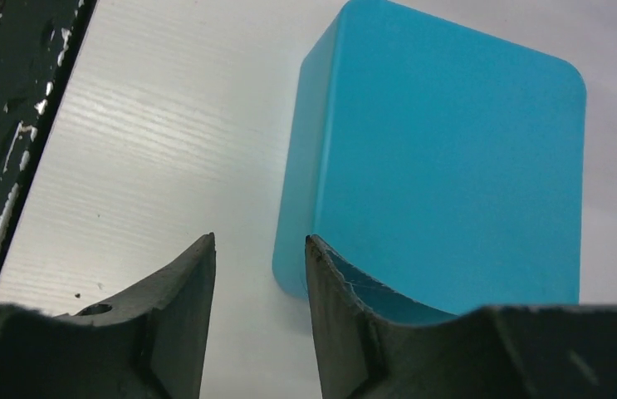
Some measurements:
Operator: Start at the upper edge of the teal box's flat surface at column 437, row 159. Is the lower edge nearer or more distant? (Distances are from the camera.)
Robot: Nearer
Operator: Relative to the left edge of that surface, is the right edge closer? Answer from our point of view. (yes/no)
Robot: No
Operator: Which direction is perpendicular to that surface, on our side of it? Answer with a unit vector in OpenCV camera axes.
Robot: x=0.36, y=-0.12, z=-0.92
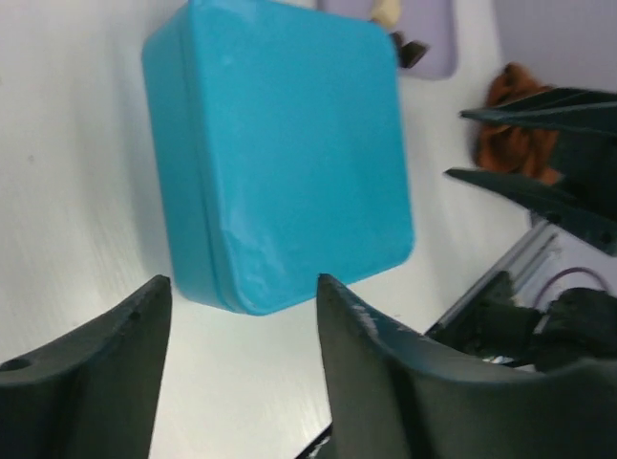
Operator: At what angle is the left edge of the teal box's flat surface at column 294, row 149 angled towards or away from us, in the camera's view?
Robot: 44° towards
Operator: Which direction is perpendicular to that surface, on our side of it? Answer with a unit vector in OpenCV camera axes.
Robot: x=0.72, y=-0.01, z=-0.70
